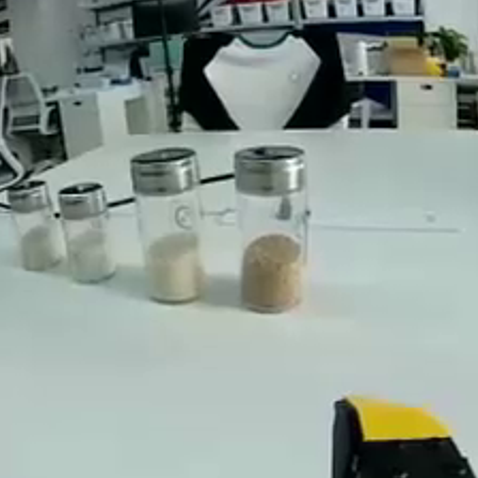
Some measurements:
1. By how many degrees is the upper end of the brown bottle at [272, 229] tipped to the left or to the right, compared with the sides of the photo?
To the left by 1 degree
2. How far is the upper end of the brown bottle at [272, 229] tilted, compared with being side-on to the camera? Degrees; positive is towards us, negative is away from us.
21
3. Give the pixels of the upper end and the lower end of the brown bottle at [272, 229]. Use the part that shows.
[269, 146] and [272, 312]
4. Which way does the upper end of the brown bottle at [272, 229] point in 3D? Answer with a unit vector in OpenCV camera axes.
[-0.04, -0.93, -0.36]
